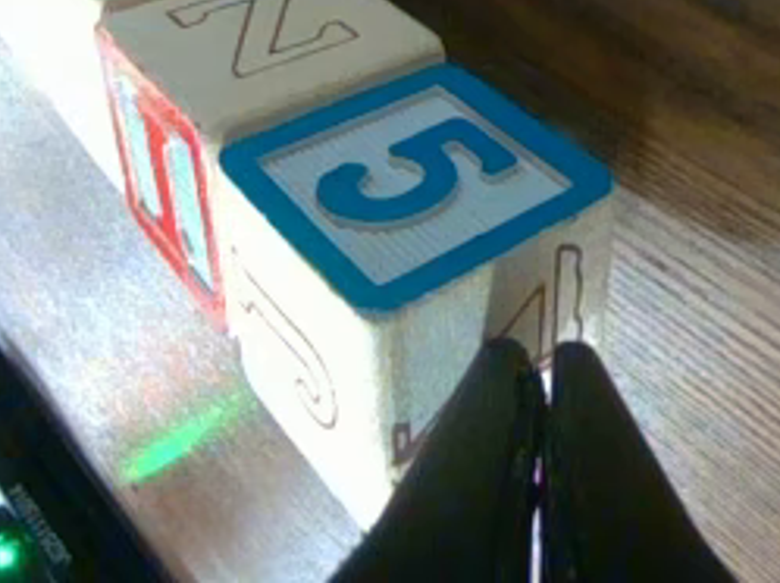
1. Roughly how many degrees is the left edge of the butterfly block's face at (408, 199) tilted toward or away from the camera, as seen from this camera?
Away by 5 degrees.
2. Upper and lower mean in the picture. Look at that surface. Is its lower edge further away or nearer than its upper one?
Nearer.
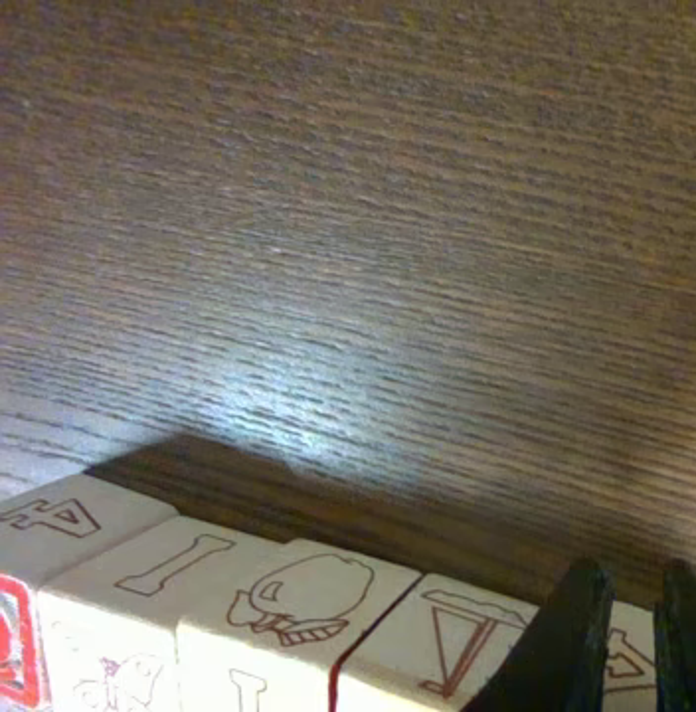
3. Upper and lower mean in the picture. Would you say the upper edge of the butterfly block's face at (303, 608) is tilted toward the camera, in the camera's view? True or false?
False.
